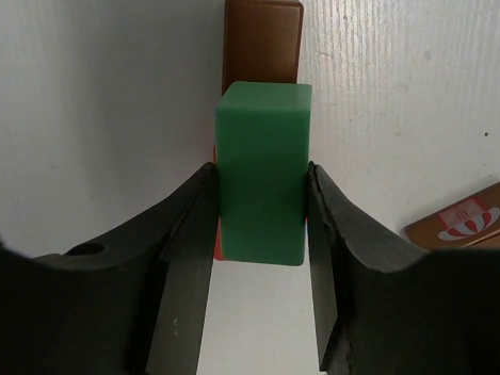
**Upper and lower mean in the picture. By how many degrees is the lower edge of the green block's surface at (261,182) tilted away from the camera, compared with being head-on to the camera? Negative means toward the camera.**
27

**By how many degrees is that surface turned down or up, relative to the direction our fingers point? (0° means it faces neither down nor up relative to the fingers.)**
31° up

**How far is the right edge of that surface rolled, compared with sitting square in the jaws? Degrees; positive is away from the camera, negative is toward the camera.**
-4

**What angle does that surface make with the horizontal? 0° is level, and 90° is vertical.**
7°

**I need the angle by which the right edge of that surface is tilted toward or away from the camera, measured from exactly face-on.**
7° toward

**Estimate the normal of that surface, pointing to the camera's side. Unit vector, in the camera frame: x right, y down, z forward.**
x=-0.13, y=0.47, z=-0.87

